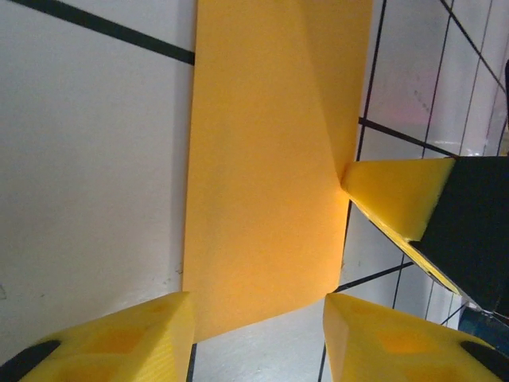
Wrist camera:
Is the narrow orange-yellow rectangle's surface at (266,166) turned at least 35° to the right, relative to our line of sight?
Yes
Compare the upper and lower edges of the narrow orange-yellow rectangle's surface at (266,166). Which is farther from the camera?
Lower
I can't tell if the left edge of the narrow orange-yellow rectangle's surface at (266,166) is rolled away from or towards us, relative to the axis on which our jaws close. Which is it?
Towards
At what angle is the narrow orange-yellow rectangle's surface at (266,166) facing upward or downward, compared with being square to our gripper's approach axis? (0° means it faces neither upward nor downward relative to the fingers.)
Up by 13°
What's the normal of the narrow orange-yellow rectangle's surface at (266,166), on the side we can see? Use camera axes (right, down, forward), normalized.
[0.67, 0.17, -0.72]
